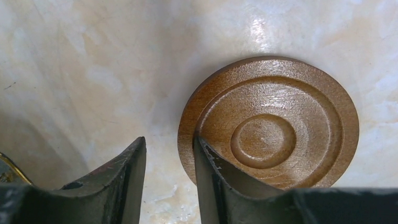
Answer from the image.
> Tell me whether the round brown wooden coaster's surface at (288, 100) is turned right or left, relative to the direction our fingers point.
Left
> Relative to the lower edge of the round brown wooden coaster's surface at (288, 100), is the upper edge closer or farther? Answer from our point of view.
Closer
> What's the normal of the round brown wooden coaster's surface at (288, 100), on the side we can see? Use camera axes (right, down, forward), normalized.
(-0.04, 0.39, -0.92)
